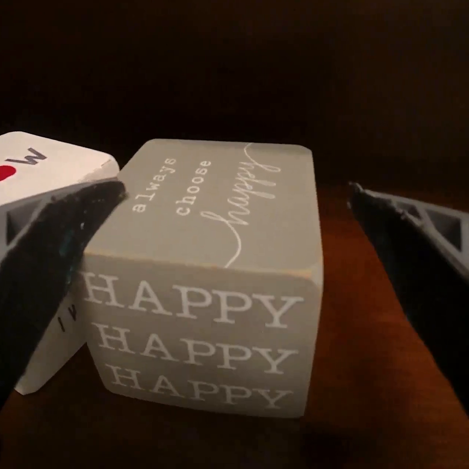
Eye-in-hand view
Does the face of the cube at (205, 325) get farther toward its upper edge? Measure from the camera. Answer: no
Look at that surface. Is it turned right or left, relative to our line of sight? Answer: left
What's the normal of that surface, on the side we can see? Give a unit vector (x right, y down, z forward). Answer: [-0.08, 0.64, -0.76]
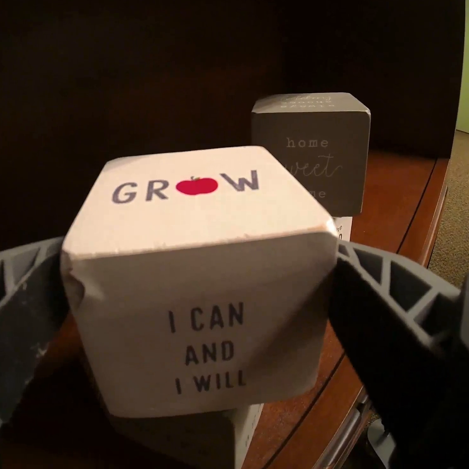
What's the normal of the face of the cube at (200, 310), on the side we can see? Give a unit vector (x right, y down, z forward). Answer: [0.22, 0.50, -0.84]
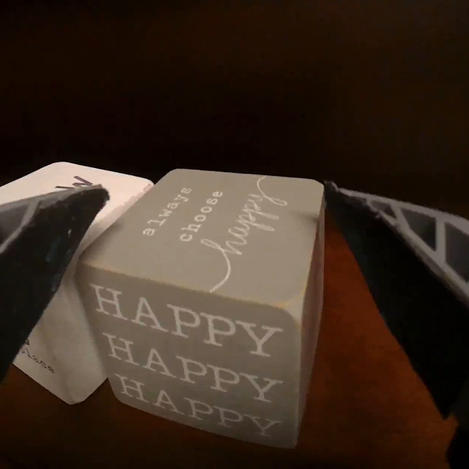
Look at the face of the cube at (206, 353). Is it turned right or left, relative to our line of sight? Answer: left
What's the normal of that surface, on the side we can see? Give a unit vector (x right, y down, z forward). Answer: [-0.26, 0.61, -0.75]
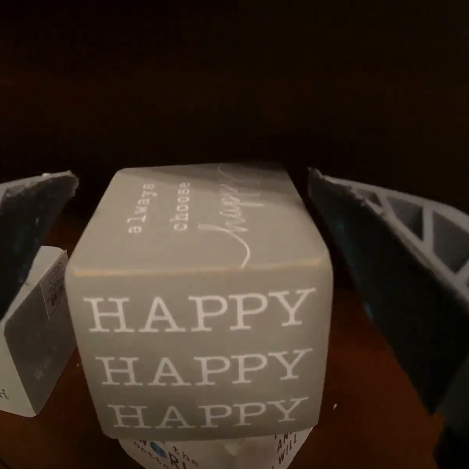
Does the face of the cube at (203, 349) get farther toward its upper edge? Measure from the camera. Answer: no
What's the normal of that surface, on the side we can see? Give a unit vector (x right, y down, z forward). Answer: [0.07, 0.52, -0.85]
